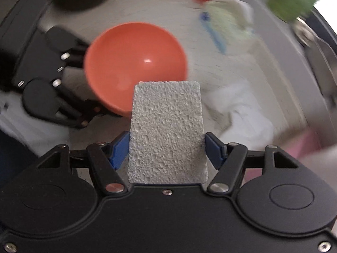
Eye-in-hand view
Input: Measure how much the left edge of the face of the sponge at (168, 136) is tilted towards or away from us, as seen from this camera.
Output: Towards by 1 degree
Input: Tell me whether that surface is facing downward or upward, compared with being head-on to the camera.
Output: Up
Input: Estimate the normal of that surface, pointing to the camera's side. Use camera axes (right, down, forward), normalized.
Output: (0.01, -0.29, -0.96)
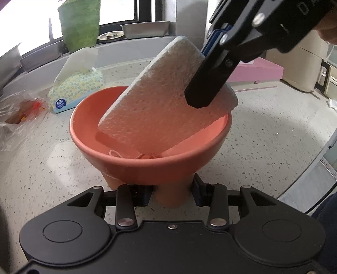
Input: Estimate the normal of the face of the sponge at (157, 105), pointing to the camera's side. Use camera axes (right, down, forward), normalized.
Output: (0.01, 0.61, -0.79)
